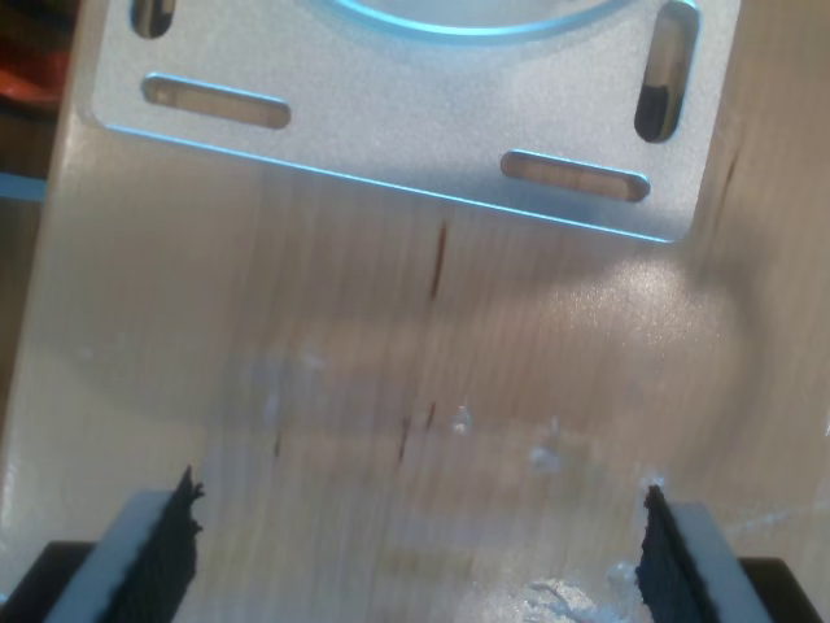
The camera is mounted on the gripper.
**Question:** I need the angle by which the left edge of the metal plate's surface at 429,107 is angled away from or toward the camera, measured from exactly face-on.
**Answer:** toward by 1°

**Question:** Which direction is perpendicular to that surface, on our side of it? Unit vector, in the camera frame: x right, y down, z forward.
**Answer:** x=0.00, y=0.11, z=-0.99

